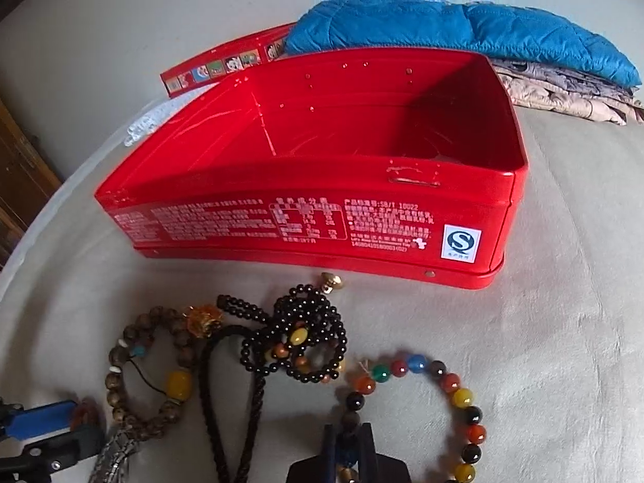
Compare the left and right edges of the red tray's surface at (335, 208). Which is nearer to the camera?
Right.
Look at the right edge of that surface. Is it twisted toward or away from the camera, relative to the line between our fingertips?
Toward.
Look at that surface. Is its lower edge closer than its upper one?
Nope.
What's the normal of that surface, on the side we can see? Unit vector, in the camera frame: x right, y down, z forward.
(-0.31, 0.71, -0.64)
